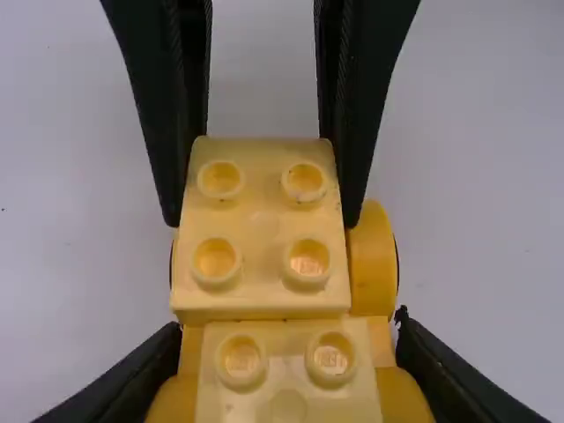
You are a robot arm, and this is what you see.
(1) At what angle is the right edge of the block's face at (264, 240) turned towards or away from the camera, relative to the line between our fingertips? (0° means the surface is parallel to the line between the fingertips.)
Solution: away by 3°
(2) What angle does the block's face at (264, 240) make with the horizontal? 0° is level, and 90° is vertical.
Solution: 7°
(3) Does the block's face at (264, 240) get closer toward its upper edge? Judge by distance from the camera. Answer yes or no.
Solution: no
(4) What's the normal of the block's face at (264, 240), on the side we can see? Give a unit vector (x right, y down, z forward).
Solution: [0.02, -0.46, -0.89]
